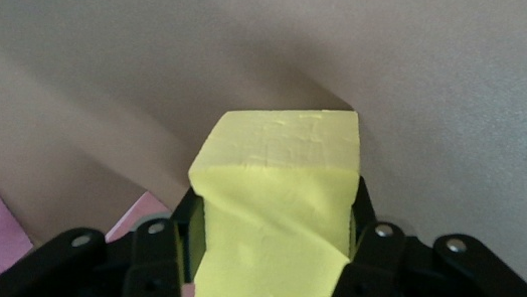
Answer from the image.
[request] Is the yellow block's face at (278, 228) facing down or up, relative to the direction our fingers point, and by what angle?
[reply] 3° down
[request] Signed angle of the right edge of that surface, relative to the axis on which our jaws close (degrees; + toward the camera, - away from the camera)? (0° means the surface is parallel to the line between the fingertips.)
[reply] 4
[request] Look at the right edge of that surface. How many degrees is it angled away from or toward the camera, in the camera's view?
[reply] 9° toward
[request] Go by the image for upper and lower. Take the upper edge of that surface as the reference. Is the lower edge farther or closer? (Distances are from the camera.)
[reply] Farther
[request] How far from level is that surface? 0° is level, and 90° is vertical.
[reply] 4°
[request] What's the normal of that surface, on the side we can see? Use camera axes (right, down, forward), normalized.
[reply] (-0.17, 0.35, -0.92)
